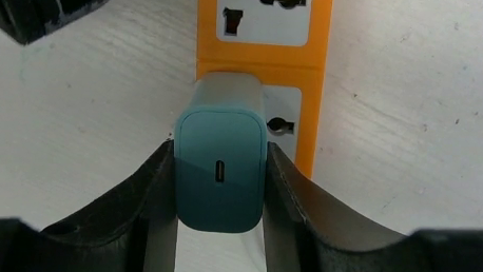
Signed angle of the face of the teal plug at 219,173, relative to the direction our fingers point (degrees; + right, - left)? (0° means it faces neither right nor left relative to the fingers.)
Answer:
-5
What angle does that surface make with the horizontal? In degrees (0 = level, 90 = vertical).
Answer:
6°.
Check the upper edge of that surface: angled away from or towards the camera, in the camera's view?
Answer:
Towards.
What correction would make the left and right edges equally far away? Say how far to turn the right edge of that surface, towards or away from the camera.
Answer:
Turn it 5° away from the camera.
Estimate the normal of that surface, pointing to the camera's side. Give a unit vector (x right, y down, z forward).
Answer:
x=-0.03, y=0.34, z=-0.94
